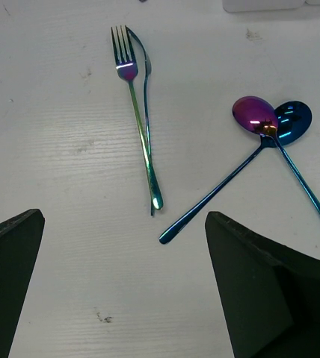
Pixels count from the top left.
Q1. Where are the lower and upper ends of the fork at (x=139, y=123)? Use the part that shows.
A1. (x=159, y=210) and (x=117, y=26)

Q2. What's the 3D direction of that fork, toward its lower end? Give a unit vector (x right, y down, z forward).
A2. x=0.22, y=0.97, z=-0.12

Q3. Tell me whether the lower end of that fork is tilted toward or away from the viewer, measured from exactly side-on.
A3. Toward

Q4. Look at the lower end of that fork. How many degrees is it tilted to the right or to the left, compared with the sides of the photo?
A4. Right by 13 deg

